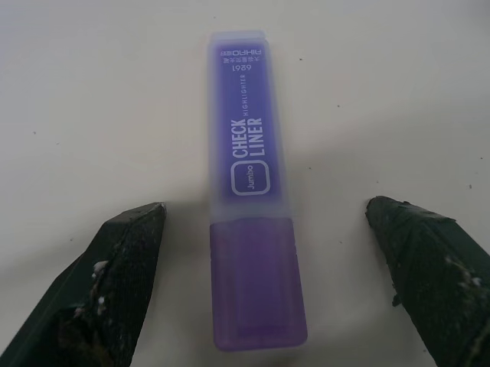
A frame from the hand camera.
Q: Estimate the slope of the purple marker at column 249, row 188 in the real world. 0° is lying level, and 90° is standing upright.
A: 0 degrees
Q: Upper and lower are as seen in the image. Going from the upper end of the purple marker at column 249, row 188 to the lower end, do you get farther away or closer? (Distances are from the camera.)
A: closer
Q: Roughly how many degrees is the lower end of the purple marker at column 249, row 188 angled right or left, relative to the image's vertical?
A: 5 degrees right
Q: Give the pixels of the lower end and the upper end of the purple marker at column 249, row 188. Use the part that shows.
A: column 262, row 348 and column 236, row 31
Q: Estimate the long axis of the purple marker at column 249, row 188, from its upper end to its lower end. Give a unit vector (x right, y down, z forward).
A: x=0.07, y=0.92, z=-0.39
